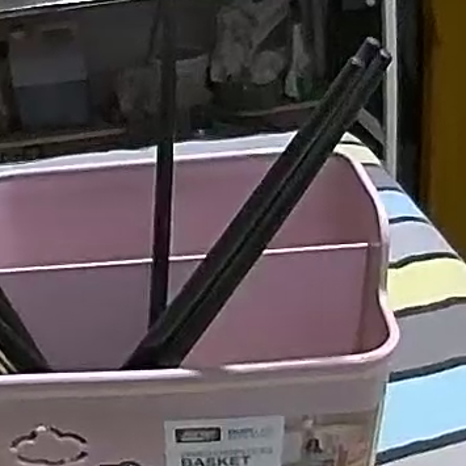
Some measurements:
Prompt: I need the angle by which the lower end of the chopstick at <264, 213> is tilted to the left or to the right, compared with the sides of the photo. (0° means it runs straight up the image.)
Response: 36° left

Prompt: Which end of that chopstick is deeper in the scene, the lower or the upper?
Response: Lower

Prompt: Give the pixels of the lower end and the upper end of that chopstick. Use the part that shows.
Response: <140, 379> and <381, 45>

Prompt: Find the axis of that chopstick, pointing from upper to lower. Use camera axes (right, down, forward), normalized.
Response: x=-0.53, y=0.73, z=0.44

